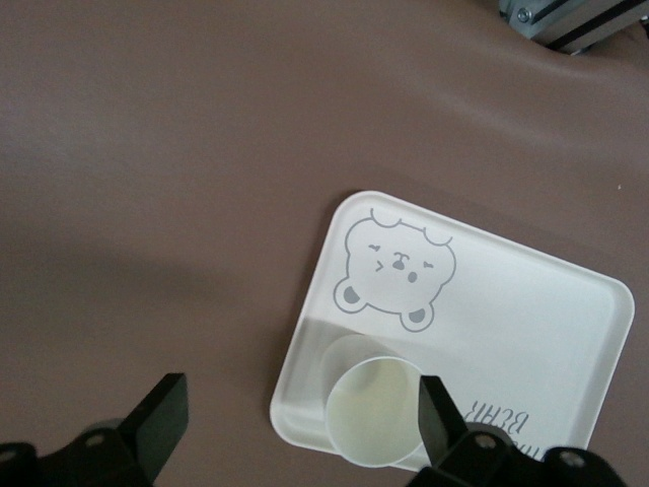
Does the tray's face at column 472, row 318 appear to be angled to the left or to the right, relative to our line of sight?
to the right
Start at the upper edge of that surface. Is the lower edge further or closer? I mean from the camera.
further
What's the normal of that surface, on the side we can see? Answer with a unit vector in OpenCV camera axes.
[0.17, 0.07, -0.98]
